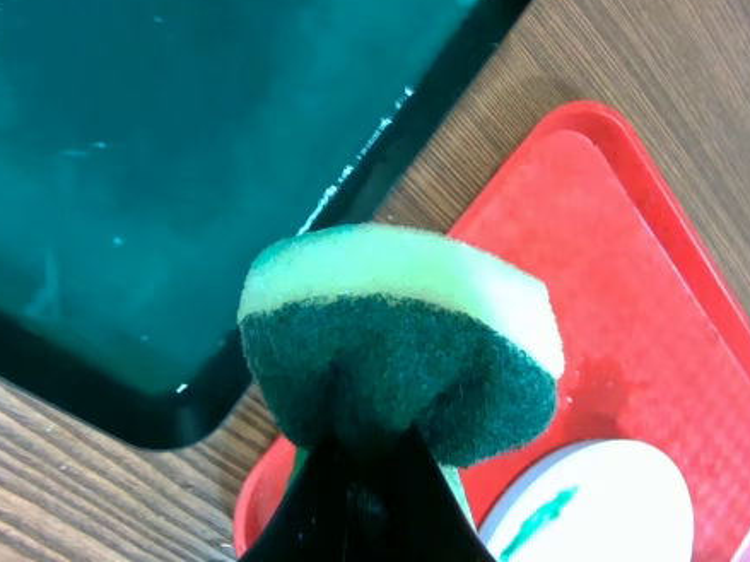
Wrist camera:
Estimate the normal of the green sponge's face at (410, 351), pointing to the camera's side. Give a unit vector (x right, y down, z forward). [-0.02, 0.65, -0.76]
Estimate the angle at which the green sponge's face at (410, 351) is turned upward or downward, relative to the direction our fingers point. downward by 12°
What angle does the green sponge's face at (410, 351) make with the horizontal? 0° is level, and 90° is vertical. 38°
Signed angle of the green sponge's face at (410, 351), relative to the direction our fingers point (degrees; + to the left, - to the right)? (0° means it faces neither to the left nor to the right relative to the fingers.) 1
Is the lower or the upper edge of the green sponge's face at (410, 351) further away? the lower edge
